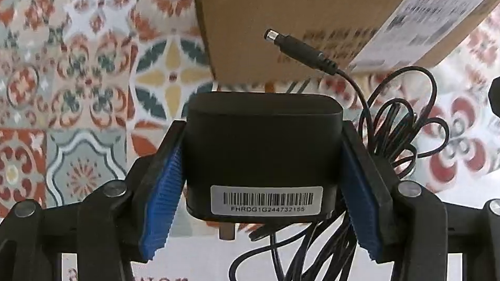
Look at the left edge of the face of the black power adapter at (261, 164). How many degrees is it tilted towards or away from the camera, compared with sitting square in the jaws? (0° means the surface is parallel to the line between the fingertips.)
0°
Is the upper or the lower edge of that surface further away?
The lower edge
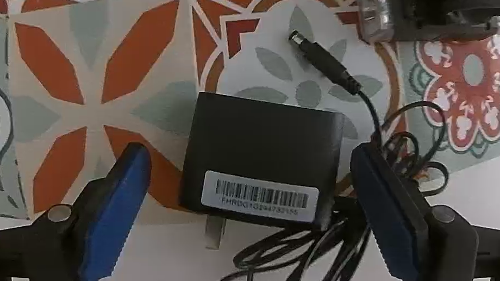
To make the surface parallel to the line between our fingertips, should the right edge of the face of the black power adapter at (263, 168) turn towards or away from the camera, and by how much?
Turn it 2° away from the camera
